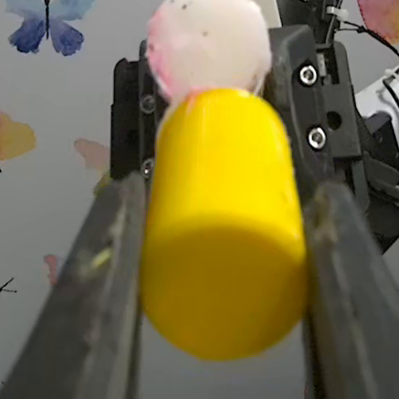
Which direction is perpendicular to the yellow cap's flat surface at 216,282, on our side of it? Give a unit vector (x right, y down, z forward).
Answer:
(0.04, 0.56, -0.83)
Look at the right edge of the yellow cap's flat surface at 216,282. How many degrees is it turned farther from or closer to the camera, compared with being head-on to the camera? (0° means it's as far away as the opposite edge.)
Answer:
farther by 5 deg
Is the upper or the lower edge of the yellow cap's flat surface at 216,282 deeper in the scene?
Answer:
lower
